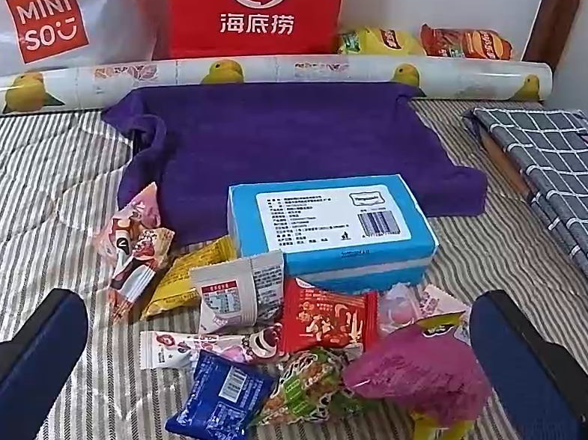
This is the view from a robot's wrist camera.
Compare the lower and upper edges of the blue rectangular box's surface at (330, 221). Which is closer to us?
Lower
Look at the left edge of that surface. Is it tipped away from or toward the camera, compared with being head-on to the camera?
Toward
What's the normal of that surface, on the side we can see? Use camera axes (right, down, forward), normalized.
x=0.12, y=-0.67, z=-0.73
